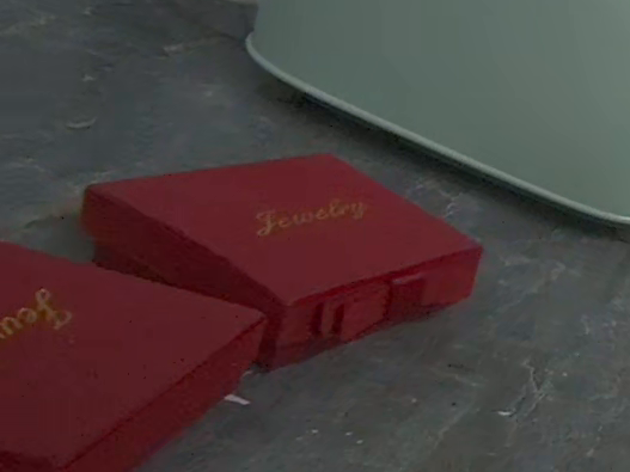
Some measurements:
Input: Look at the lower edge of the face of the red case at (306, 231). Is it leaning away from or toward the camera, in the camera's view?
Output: toward
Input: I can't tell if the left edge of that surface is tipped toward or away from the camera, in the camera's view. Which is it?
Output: toward
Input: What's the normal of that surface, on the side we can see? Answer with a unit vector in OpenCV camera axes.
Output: x=0.16, y=-0.83, z=-0.54
